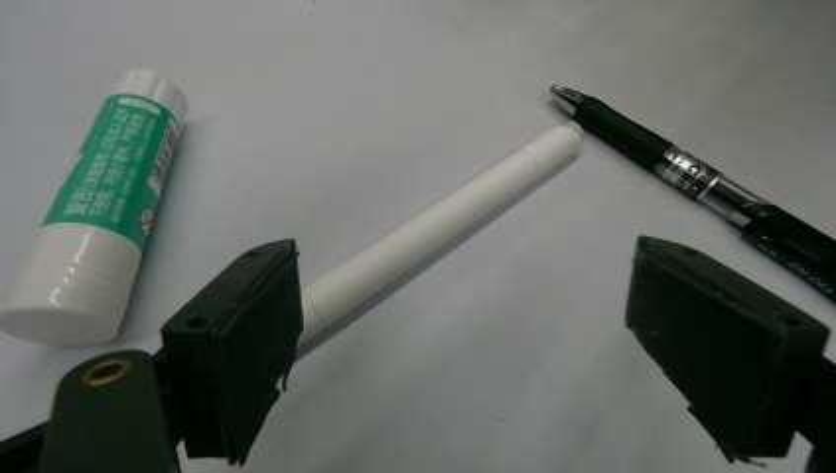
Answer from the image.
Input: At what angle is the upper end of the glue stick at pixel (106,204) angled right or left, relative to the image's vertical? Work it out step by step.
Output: Ends: upper (158,76); lower (48,344)
Result: Right by 22°.
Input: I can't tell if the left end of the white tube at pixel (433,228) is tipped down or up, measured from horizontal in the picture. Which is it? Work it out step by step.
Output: Ends: left (290,326); right (580,128)
Result: Down.
